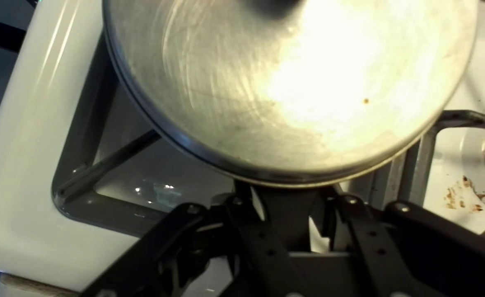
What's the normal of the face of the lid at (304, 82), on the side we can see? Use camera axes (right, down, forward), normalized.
x=0.10, y=-0.06, z=-0.99

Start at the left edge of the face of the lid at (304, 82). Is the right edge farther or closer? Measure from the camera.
farther

